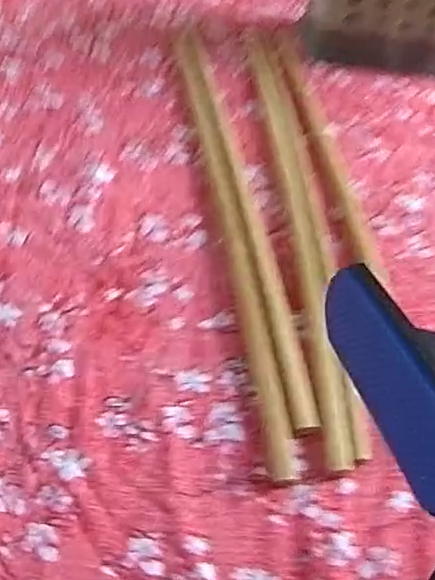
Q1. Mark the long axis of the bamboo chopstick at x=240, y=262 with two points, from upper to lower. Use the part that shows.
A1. x=182, y=40 and x=285, y=484

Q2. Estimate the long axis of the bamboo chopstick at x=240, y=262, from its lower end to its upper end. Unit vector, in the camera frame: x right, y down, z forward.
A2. [-0.16, -0.79, 0.59]

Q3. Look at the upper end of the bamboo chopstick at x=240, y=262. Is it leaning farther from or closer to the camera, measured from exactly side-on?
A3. Farther

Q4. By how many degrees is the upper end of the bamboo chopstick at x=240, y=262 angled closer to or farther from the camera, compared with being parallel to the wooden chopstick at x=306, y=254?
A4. Closer by 2°

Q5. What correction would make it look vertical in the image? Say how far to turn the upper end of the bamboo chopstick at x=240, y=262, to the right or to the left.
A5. Turn it right by 13°

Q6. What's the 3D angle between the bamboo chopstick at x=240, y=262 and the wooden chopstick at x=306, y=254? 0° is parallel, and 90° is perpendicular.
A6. 7°

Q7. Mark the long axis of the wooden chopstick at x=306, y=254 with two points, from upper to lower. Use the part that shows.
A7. x=257, y=37 and x=337, y=473

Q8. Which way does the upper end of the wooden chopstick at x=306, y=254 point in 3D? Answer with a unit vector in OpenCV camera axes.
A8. [-0.04, -0.79, 0.61]

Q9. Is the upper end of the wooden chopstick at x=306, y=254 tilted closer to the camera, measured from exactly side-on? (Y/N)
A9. N

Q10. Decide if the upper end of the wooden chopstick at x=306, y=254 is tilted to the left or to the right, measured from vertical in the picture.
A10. Left

